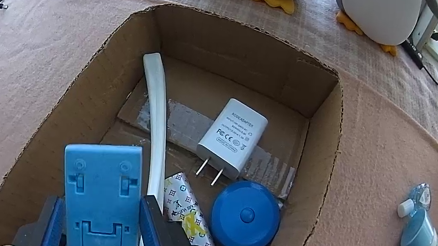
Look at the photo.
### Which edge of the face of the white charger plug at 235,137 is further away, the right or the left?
Right

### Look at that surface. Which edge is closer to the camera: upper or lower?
Lower

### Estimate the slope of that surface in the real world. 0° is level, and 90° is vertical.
2 degrees

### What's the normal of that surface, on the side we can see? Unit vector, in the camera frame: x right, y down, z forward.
(0.12, -0.47, -0.87)

